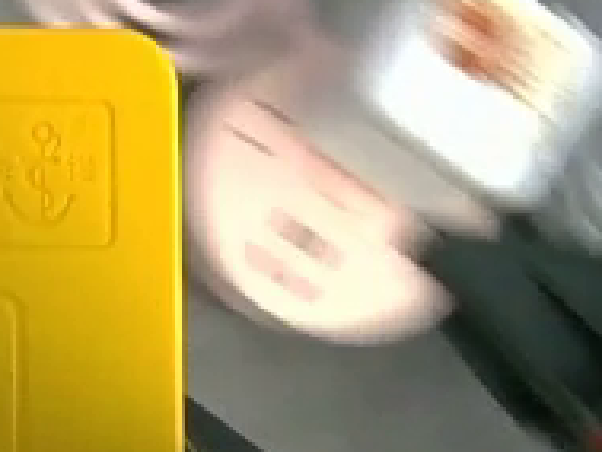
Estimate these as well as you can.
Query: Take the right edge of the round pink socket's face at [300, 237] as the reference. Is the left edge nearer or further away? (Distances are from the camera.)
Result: nearer
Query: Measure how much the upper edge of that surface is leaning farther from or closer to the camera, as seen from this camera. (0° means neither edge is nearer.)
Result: farther by 2°
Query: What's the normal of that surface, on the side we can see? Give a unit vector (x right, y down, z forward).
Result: (0.40, -0.05, -0.91)
